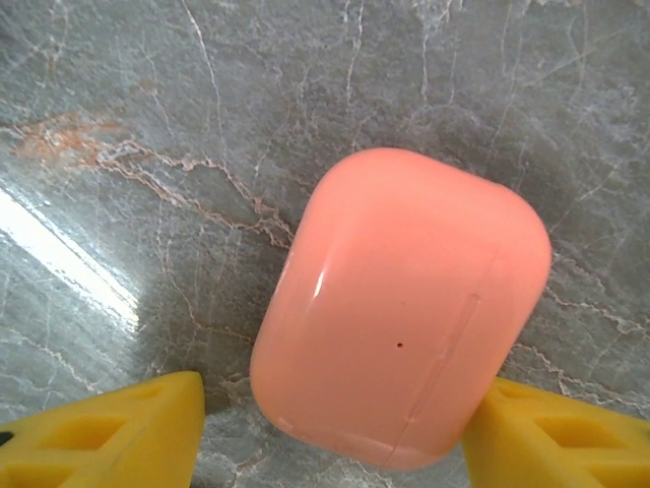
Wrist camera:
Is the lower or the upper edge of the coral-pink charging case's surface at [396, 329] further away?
Lower.
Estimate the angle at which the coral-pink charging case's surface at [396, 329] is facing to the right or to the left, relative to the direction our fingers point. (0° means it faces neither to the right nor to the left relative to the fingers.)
1° left.
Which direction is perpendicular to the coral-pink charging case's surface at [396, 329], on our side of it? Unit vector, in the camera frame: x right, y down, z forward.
x=-0.02, y=0.27, z=-0.96
